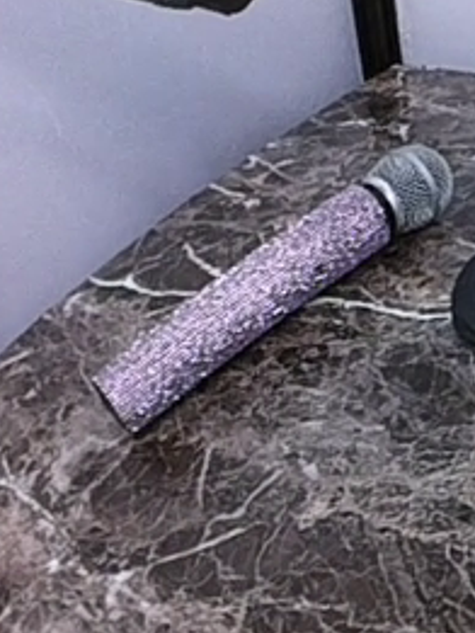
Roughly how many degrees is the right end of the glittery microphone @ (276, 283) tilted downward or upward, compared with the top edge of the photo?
36° upward.
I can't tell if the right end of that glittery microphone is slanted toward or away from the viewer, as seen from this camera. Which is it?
Away from the viewer.
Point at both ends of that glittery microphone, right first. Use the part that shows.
(448, 167) and (112, 412)
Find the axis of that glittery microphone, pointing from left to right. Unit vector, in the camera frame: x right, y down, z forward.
x=0.78, y=-0.56, z=0.28
